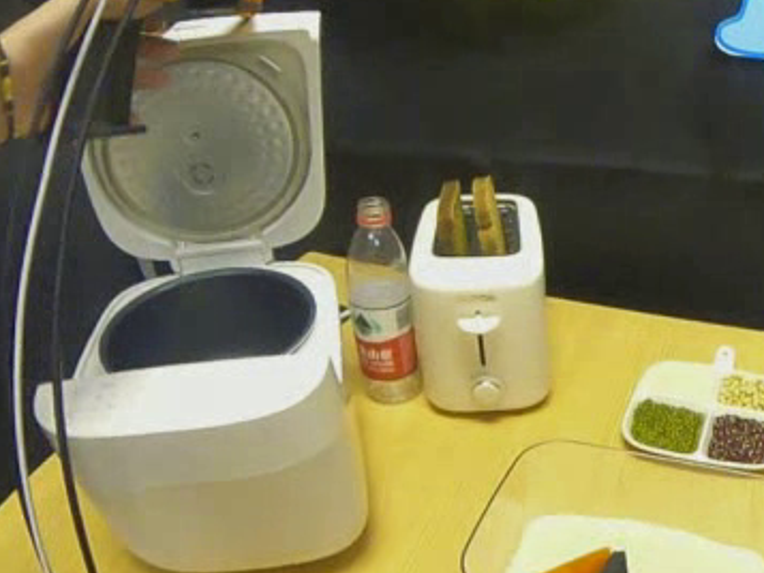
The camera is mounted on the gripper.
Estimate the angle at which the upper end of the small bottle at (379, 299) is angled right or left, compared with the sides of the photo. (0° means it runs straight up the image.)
6 degrees left
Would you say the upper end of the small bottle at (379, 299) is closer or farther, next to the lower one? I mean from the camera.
Closer
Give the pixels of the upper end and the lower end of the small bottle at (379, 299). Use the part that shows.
(372, 197) and (393, 402)
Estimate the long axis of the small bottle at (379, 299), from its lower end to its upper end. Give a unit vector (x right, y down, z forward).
[-0.08, -0.92, -0.37]
